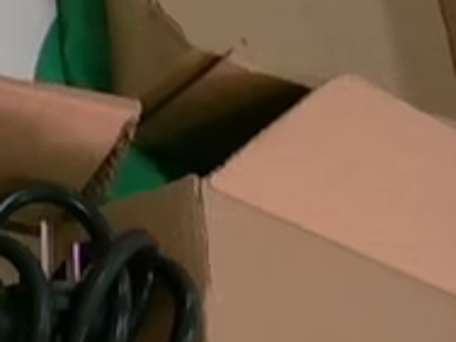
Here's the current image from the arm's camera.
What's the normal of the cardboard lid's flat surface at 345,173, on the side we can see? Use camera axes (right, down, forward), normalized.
(0.58, 0.42, -0.70)
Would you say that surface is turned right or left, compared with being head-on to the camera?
Right
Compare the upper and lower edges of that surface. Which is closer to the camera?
The upper edge
